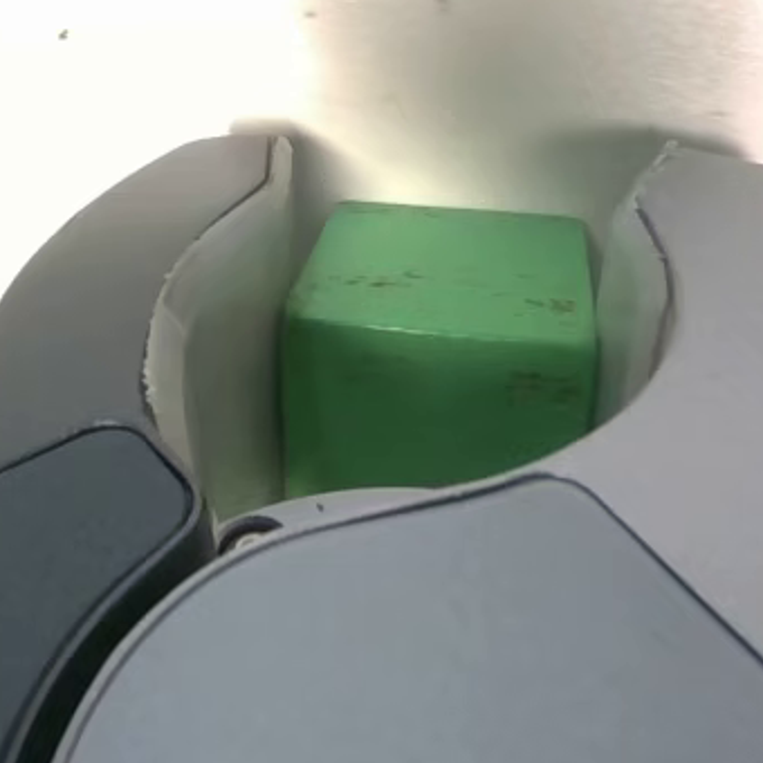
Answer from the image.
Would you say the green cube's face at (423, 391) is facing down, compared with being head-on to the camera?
yes
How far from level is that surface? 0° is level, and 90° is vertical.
4°
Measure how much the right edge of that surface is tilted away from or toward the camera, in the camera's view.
6° toward the camera
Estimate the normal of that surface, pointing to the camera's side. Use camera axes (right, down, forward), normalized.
x=-0.13, y=0.48, z=-0.86
